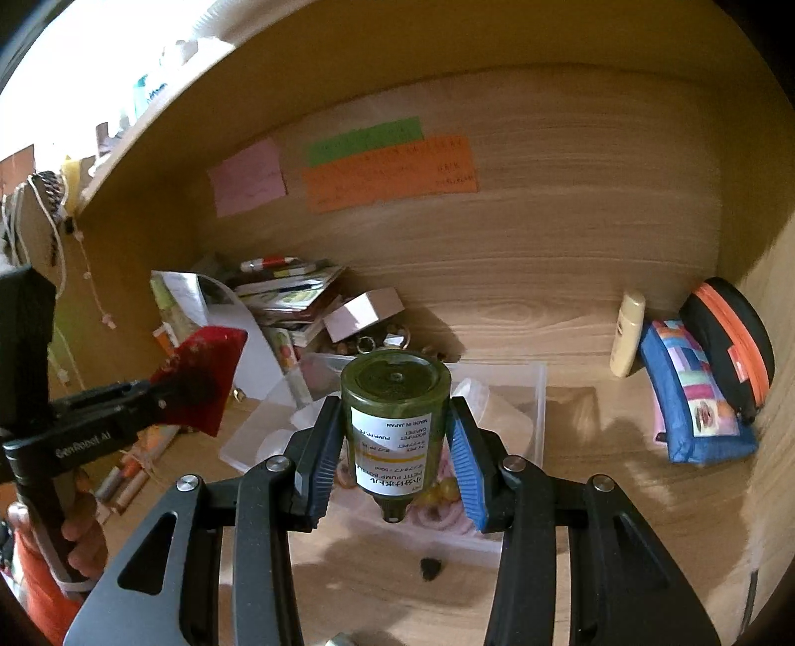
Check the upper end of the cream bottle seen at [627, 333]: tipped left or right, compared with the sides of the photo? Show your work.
Ends: upper [634, 290]; lower [617, 376]
Result: right
